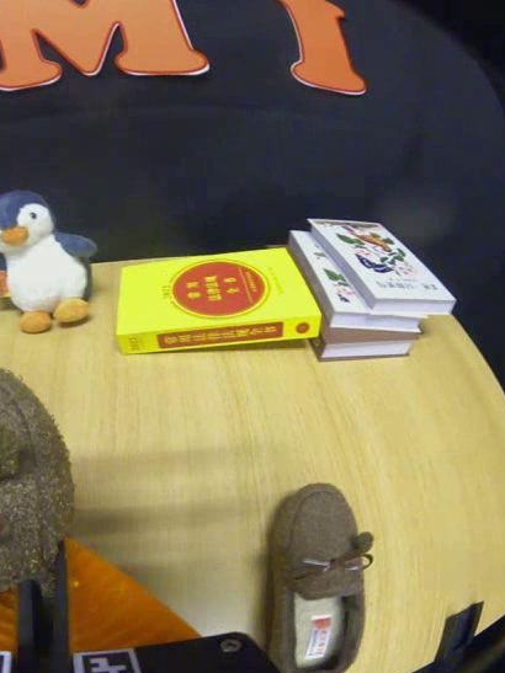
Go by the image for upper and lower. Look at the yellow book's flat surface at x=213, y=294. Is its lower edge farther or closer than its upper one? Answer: Closer.
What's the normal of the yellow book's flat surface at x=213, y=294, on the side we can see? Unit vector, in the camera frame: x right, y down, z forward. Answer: [0.03, -0.72, -0.70]
